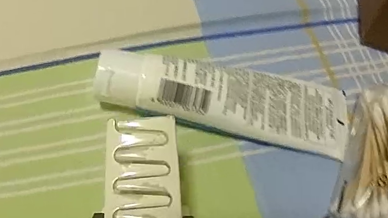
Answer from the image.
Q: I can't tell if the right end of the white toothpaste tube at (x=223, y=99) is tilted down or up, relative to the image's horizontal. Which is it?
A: Down
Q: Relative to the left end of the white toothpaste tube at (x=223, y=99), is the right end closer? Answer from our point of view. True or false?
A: False
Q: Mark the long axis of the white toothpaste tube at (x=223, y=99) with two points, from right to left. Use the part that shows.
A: (x=349, y=129) and (x=96, y=72)
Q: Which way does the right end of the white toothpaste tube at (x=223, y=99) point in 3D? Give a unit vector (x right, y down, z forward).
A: [0.96, 0.20, 0.19]
